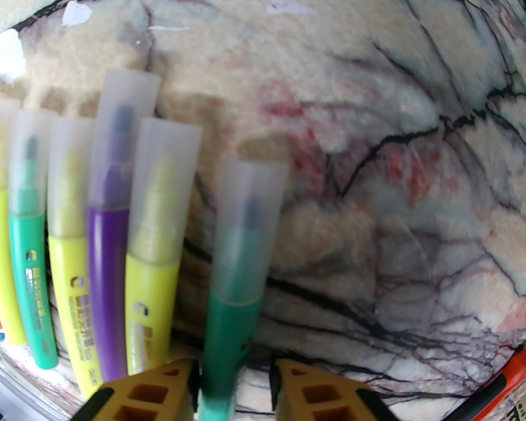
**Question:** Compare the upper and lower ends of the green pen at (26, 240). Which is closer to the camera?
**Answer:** The upper end

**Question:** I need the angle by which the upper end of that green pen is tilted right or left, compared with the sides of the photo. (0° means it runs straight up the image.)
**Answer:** 3 deg left

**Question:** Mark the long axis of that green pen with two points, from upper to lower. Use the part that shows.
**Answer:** (36, 110) and (49, 368)

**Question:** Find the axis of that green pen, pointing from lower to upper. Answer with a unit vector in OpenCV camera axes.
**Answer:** x=0.29, y=-0.93, z=-0.22

